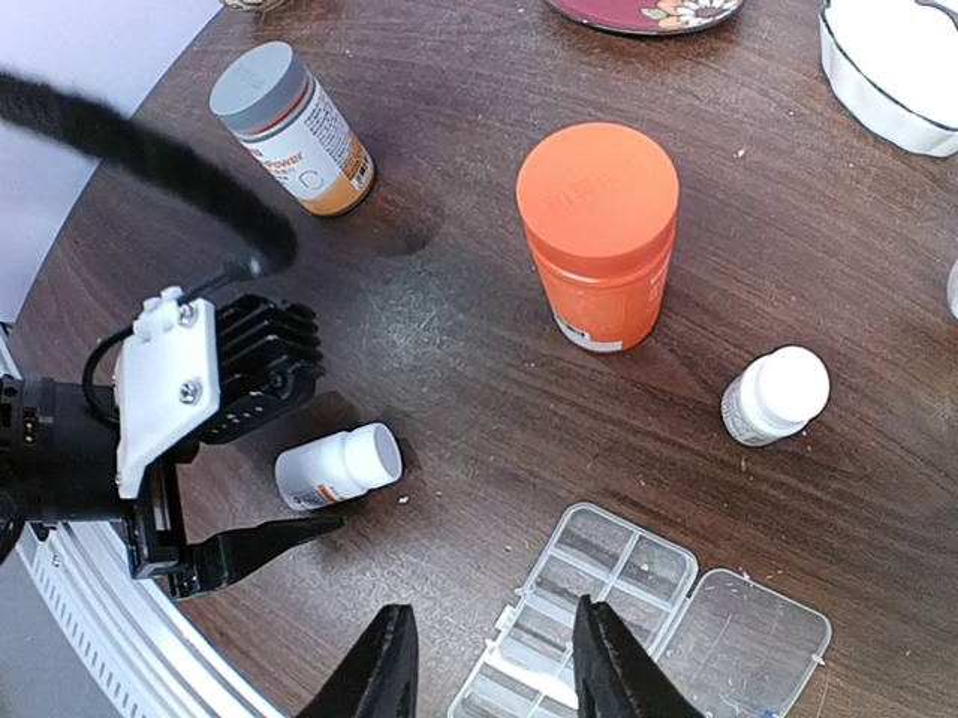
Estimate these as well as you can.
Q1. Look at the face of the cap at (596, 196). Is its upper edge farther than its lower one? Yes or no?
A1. yes

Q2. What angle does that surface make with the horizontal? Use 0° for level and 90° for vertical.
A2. 1°

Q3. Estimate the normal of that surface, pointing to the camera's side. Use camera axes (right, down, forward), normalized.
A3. x=-0.26, y=-0.25, z=-0.93

